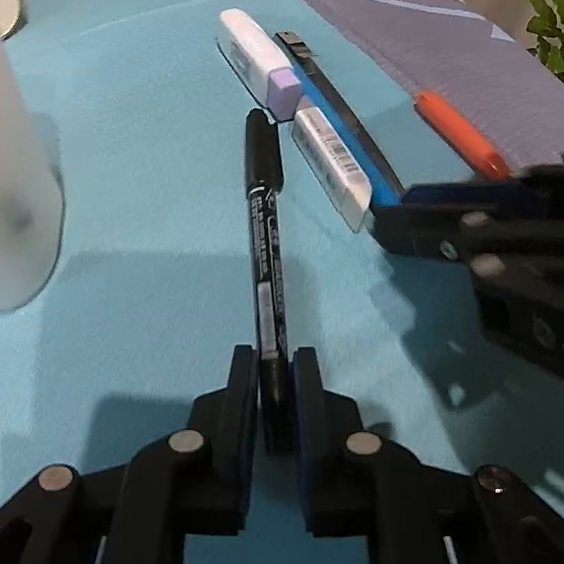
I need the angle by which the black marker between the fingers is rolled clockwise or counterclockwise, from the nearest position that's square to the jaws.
counterclockwise by 5 deg

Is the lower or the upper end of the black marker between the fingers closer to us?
the lower end

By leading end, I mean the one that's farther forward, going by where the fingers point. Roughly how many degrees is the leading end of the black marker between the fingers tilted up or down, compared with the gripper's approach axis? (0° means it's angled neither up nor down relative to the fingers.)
up by 46 deg

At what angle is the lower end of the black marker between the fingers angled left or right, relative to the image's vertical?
right by 4 deg

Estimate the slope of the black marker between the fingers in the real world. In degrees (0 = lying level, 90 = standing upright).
2 deg

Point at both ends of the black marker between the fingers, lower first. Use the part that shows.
279,453 and 258,109

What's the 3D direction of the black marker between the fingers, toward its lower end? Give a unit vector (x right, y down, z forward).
x=0.07, y=0.90, z=-0.42

